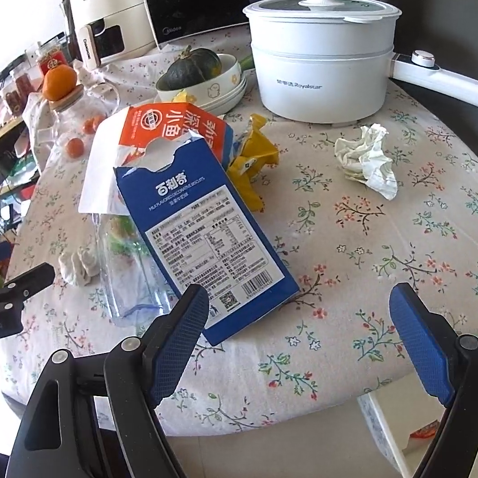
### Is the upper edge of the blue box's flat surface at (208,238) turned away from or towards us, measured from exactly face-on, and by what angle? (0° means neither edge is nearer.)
7 deg away.

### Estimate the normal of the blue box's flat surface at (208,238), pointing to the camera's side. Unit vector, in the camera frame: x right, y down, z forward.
x=0.09, y=-0.12, z=-0.99

